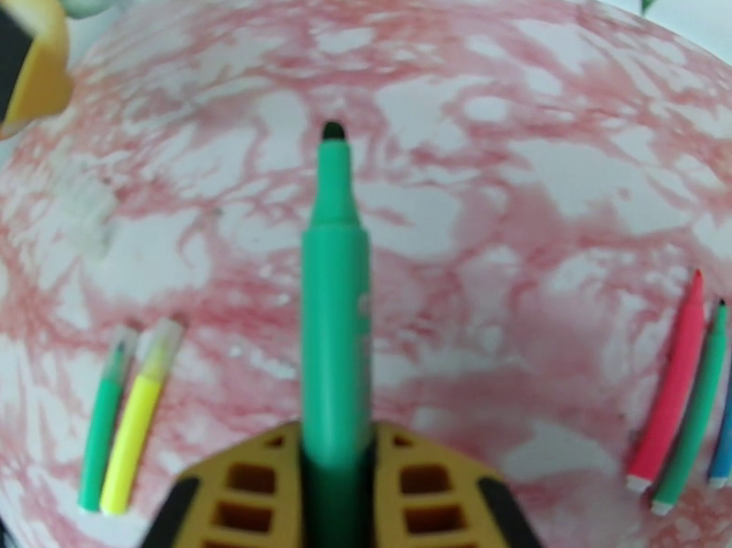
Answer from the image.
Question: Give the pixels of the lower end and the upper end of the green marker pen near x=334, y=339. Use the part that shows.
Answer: x=333, y=547 and x=337, y=122

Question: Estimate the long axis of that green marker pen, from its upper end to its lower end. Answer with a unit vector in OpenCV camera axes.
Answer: [0.00, 0.99, -0.16]

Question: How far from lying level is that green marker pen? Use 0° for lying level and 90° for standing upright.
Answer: 12°

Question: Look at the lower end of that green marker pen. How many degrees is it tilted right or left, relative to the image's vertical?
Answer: 1° left

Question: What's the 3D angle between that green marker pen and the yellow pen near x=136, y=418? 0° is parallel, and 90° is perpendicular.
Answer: 21°

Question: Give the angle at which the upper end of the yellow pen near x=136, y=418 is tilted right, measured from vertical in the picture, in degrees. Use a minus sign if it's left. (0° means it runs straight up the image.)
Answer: 18

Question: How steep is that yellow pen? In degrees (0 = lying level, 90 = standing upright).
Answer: 2°

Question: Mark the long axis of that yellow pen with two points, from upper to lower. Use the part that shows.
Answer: x=172, y=320 and x=110, y=515

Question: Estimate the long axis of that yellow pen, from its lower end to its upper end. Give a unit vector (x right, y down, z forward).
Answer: [0.30, -0.89, 0.33]

